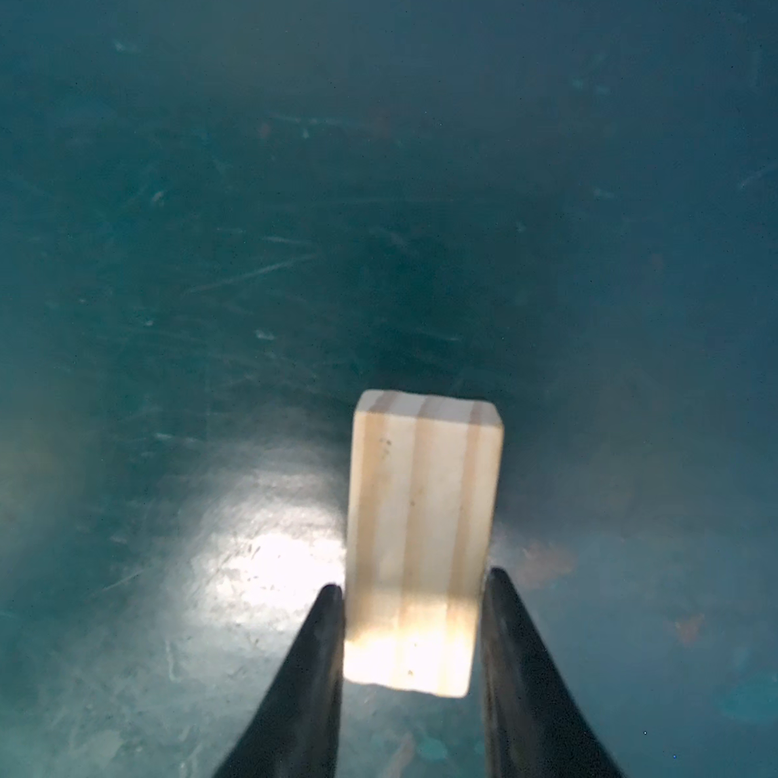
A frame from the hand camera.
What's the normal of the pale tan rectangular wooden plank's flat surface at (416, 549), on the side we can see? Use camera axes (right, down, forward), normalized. x=-0.07, y=0.24, z=-0.97
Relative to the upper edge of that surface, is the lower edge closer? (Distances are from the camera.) no
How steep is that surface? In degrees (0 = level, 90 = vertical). 4°
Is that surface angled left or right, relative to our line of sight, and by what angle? 1° left
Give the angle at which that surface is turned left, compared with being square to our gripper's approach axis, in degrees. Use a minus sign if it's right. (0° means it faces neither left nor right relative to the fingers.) 4
